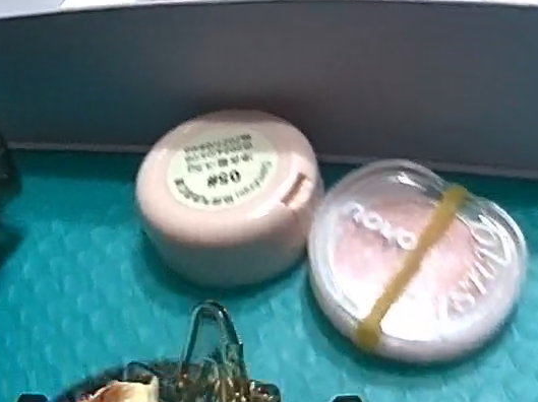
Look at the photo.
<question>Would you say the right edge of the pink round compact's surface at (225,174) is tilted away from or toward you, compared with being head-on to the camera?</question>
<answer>toward</answer>
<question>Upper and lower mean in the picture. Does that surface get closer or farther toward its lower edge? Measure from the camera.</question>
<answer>closer</answer>
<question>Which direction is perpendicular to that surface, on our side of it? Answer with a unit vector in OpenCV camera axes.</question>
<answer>x=-0.15, y=-0.63, z=-0.76</answer>
